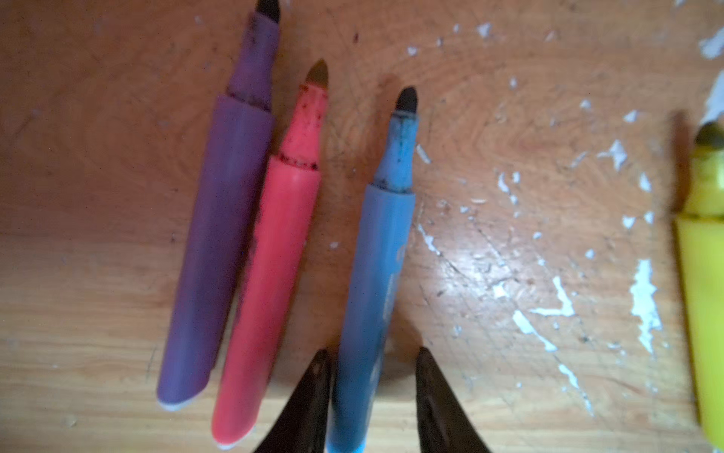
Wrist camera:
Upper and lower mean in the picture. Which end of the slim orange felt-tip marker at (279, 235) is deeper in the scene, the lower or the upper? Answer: The lower end.
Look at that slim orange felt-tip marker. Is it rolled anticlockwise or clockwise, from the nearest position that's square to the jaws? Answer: Clockwise.
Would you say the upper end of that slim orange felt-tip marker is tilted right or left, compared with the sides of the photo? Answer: Right.
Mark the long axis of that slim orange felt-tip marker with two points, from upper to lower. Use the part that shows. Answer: (320, 58) and (230, 448)
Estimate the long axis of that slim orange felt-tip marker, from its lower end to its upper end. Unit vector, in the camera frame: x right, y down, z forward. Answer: (0.30, -0.92, -0.25)
